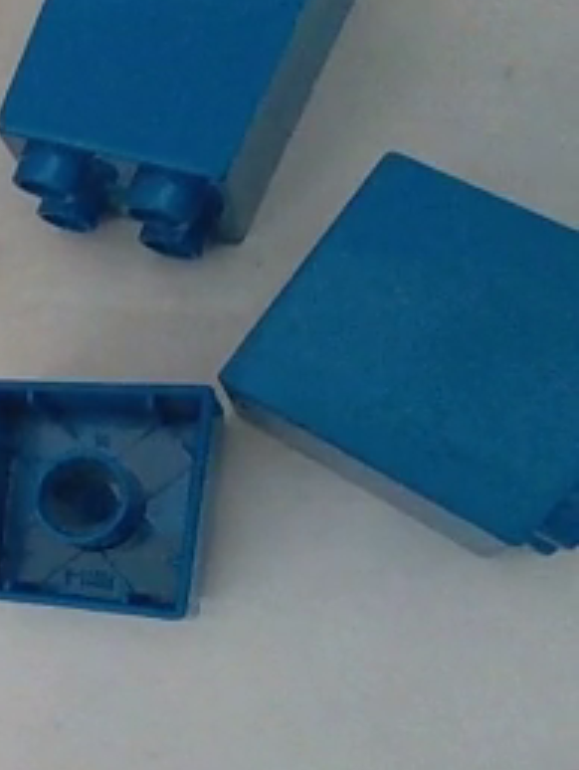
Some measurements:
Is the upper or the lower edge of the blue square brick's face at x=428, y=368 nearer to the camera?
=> Lower
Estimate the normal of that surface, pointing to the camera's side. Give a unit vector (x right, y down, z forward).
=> x=-0.04, y=-0.16, z=-0.99
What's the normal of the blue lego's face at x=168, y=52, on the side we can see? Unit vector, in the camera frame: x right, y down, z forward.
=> x=-0.04, y=-0.16, z=-0.99
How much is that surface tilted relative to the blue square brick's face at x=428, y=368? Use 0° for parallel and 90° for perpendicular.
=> 1°
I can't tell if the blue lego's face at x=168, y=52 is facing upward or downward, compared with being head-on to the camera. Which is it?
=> Up
